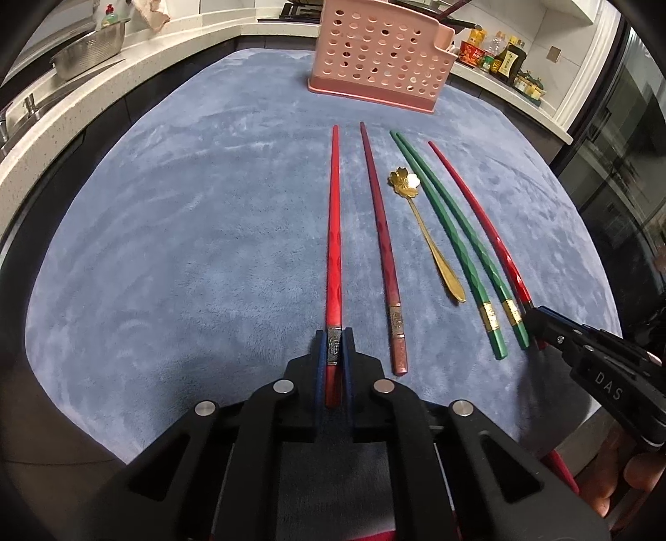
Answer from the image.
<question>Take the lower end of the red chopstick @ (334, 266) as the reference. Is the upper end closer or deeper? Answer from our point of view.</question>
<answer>deeper</answer>
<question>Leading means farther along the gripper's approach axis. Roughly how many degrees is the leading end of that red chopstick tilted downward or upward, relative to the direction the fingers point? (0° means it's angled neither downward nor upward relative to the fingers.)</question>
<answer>up by 44 degrees</answer>
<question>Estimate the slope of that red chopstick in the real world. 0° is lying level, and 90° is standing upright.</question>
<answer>1 degree</answer>
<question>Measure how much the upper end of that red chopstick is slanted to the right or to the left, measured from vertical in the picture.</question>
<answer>0 degrees</answer>
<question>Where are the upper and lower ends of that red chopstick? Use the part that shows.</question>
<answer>(335, 125) and (333, 407)</answer>
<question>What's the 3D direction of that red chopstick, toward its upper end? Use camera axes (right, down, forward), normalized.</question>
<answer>x=0.01, y=-0.86, z=0.51</answer>
